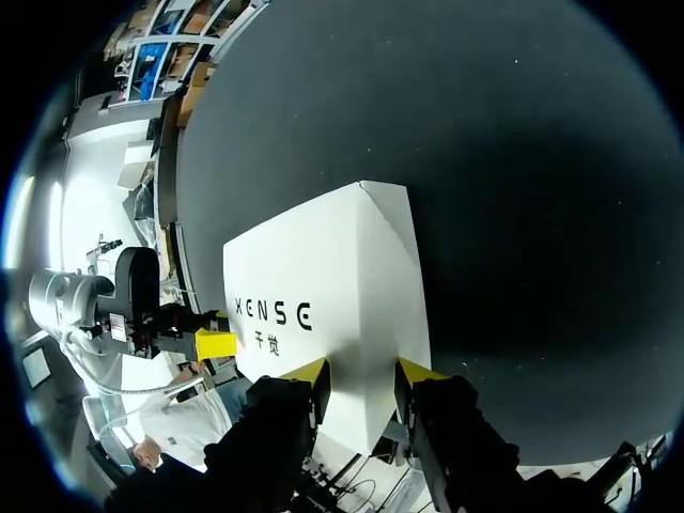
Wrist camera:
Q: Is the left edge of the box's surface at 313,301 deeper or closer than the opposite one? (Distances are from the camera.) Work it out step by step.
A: Normal (right, down, forward): x=-0.69, y=0.01, z=-0.72
Result: Deeper.
